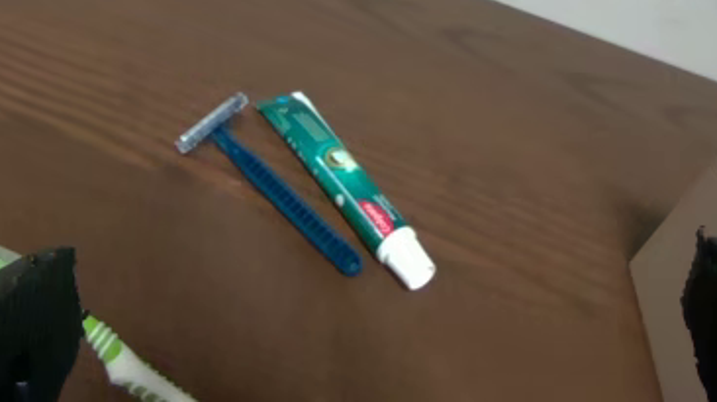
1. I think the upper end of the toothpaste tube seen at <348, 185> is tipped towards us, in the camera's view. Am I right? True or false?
false
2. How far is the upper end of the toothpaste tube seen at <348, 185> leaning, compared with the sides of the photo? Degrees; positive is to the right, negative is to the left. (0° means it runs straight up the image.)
-38
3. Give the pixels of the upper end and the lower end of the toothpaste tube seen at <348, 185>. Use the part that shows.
<274, 90> and <425, 284>
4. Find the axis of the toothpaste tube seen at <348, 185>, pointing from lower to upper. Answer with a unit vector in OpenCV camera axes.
x=-0.54, y=-0.68, z=0.49
